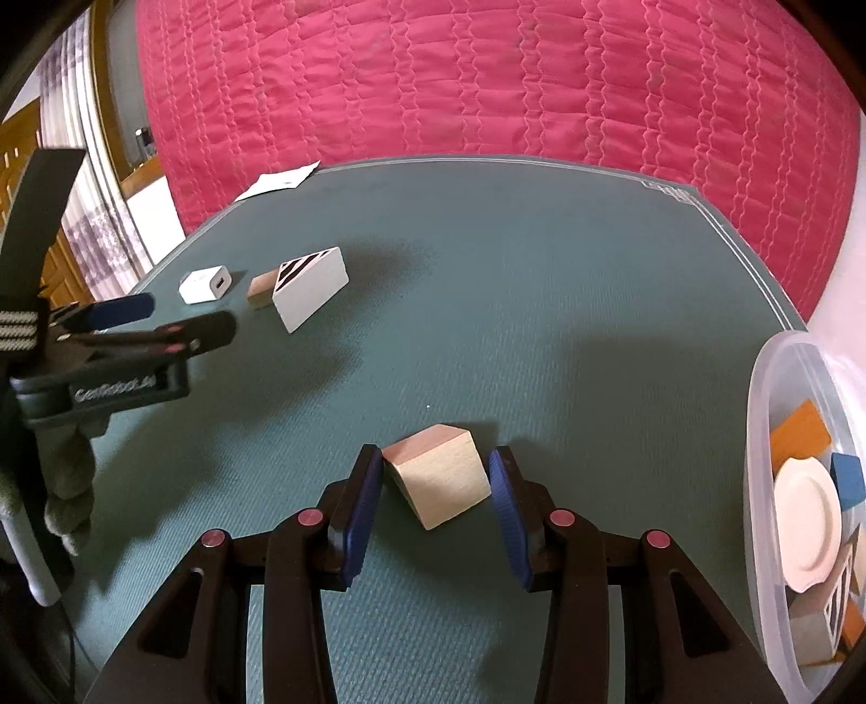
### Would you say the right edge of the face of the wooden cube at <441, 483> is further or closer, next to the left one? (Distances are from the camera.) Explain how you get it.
Normal (right, down, forward): x=0.33, y=-0.04, z=-0.94
Result: Further

